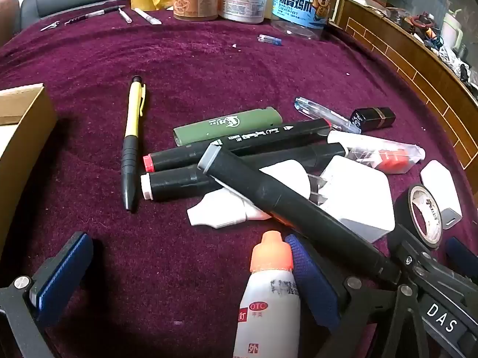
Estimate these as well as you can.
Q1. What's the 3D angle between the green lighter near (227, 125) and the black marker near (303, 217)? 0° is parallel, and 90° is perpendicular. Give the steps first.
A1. Ends: right (281, 114); left (174, 139)
Axis, left to right (right, down, forward): x=0.89, y=-0.28, z=0.36
Other ends: right (396, 284); left (203, 153)
Other axis, left to right: x=0.84, y=0.54, z=0.02
Result: 53 degrees

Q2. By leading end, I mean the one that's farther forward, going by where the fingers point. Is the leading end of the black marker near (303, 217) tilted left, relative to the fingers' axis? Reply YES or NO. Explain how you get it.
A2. Ends: left (203, 153); right (396, 284)
Axis, right to left (right, down, forward): x=-0.84, y=-0.54, z=-0.02
Fingers: x=-0.24, y=-0.30, z=0.92
Result: YES

